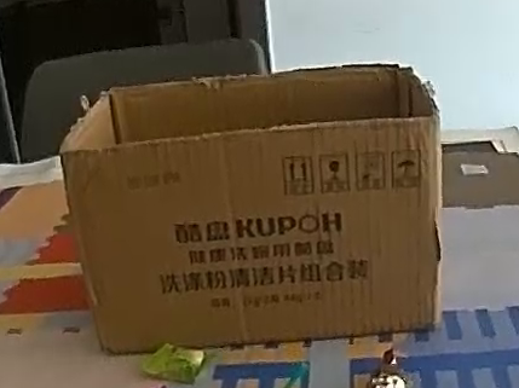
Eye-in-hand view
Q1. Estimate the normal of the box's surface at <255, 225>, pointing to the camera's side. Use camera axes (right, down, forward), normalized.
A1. [-0.05, 0.40, -0.92]

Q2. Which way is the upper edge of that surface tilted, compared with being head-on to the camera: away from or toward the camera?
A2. toward

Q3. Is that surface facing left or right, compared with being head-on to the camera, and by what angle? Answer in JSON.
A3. {"direction": "left", "degrees": 3}

